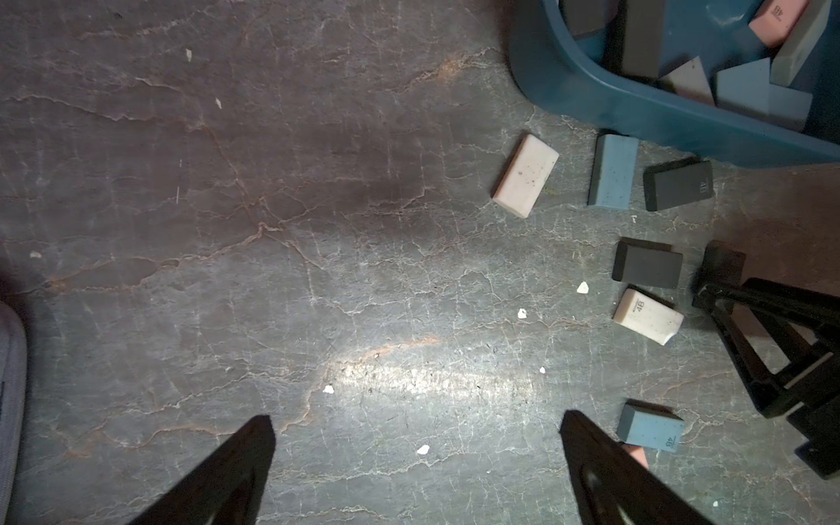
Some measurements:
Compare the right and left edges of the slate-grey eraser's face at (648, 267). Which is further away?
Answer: Right
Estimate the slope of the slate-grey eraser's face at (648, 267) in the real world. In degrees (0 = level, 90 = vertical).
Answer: 0 degrees
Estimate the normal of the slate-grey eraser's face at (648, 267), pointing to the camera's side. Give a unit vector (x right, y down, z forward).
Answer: x=0.11, y=0.11, z=-0.99
